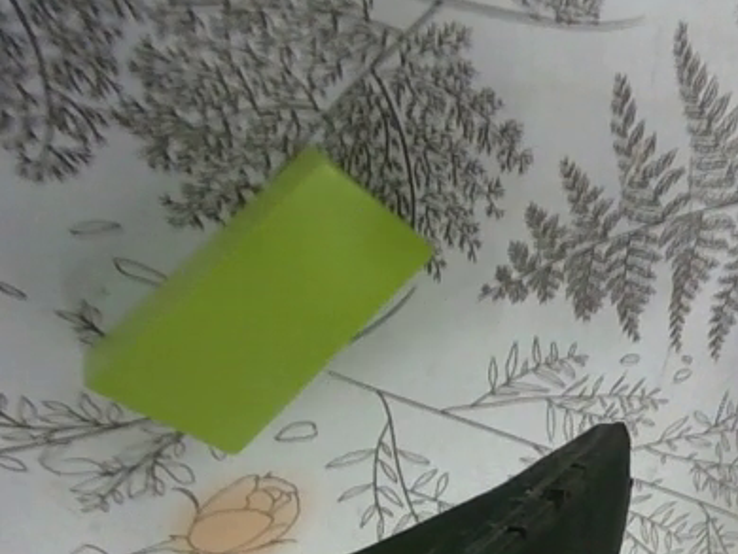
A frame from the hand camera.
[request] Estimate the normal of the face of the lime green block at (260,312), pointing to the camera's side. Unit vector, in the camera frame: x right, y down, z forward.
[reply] (0.21, 0.33, -0.92)
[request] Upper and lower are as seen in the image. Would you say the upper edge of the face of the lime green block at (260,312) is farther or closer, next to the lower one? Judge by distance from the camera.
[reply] Closer.
